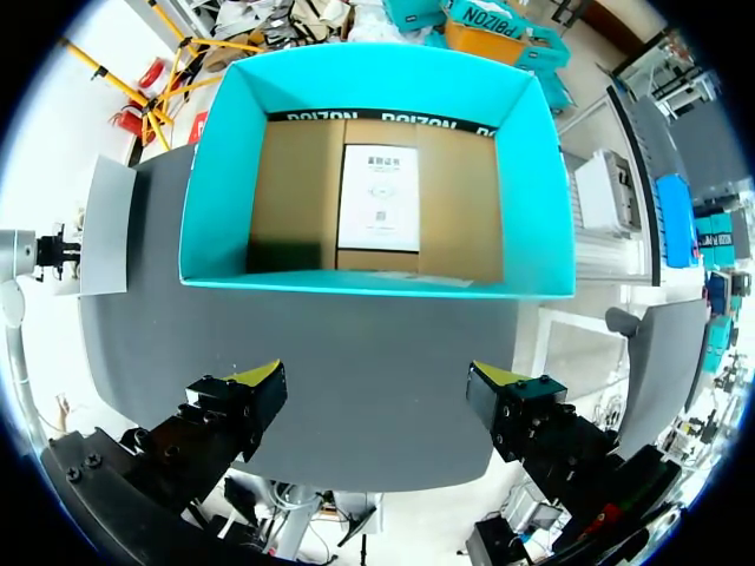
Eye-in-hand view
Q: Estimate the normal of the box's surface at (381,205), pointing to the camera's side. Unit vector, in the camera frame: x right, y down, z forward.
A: (0.00, 0.04, -1.00)
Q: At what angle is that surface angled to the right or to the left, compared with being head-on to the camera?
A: 1 deg right
